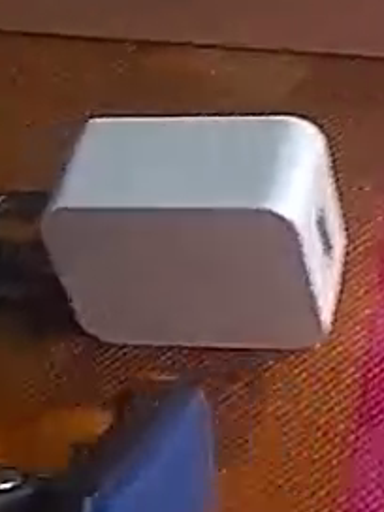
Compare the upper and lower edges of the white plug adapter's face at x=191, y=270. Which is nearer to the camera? Upper
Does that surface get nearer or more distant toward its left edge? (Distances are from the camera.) More distant
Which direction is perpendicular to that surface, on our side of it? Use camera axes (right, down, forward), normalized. [-0.21, 0.70, -0.68]
